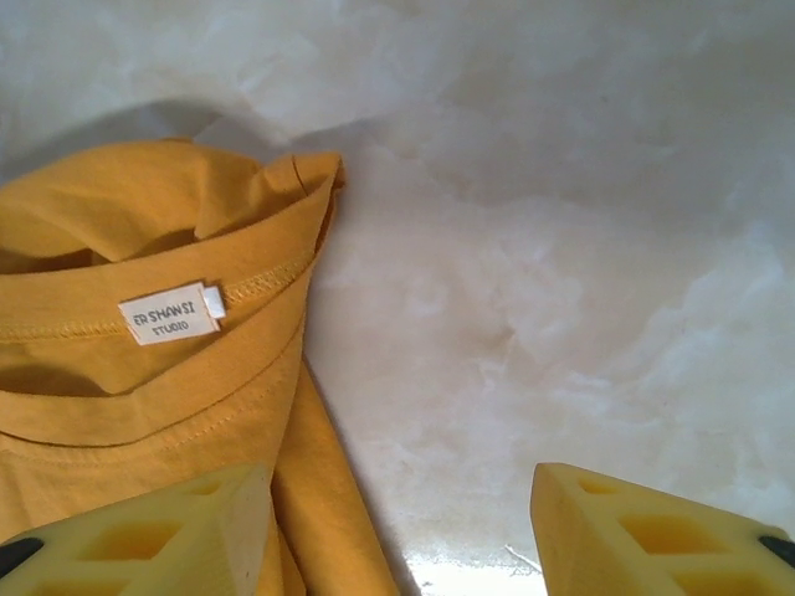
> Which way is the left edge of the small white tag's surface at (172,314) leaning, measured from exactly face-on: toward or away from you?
Away
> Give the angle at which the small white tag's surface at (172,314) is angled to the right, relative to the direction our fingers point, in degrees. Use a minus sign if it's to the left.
-13
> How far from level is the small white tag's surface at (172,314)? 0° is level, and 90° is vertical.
17°
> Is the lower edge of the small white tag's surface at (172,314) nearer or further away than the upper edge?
Further away
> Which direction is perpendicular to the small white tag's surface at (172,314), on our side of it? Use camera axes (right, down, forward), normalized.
x=-0.22, y=0.34, z=-0.92
